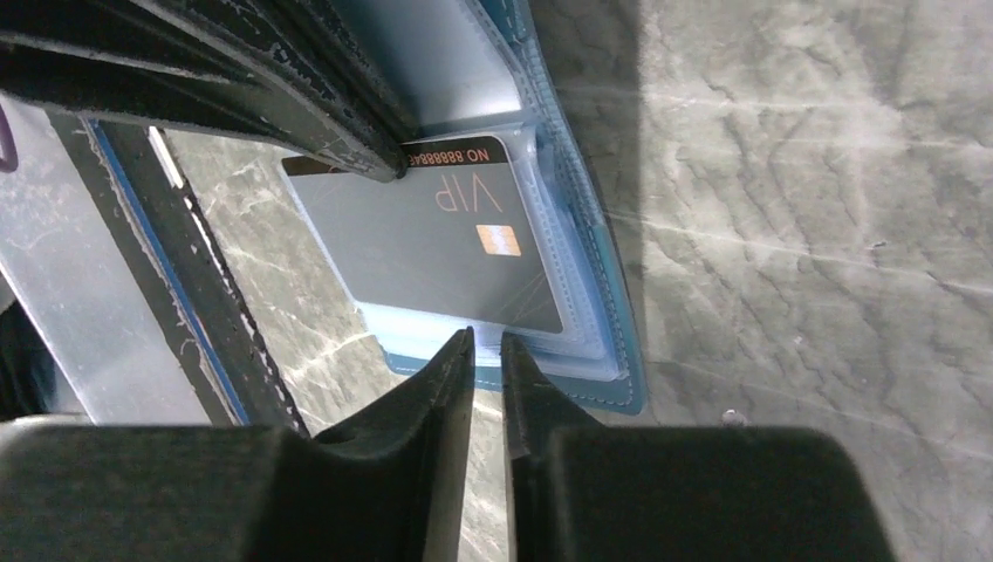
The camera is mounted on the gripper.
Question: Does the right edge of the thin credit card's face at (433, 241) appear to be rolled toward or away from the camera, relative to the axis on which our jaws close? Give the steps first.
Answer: Normal (right, down, forward): (-0.51, 0.59, -0.63)
Line between the fingertips: (1.00, 0.00, -0.02)
Result: Toward the camera

